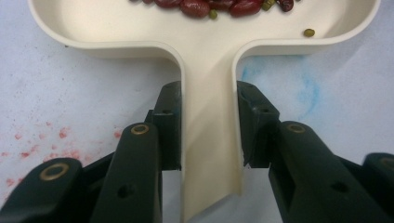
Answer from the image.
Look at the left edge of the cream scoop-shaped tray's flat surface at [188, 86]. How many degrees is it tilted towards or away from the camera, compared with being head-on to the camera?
Away from the camera by 3 deg.
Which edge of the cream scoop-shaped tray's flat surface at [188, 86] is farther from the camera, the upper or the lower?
The upper edge.
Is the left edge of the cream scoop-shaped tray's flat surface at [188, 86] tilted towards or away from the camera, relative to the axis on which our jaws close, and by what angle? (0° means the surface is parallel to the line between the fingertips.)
0 deg.
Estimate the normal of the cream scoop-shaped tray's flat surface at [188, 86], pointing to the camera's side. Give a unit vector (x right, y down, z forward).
(0.00, -0.21, -0.98)
